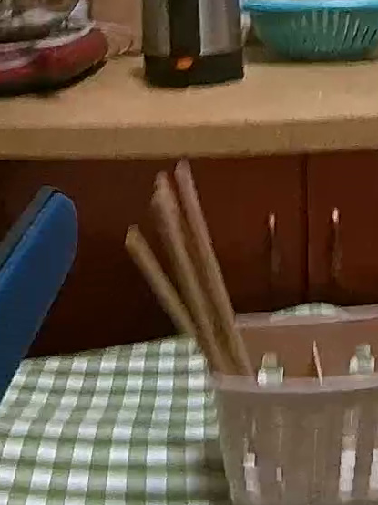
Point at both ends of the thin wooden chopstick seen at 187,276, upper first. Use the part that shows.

156,173 and 222,377

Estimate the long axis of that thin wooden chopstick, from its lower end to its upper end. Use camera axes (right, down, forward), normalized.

[-0.25, -0.85, -0.47]

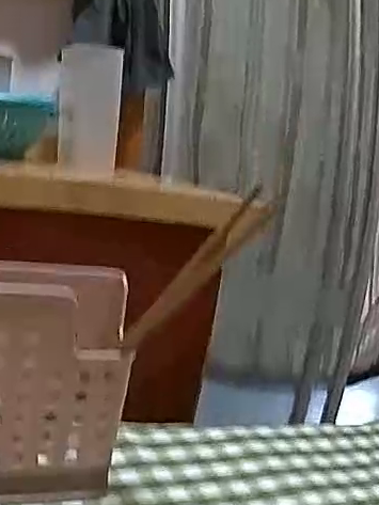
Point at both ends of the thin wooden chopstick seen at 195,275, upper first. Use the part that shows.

264,201 and 123,348

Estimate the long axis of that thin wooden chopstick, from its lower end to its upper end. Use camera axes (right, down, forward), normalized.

[0.67, -0.70, -0.26]

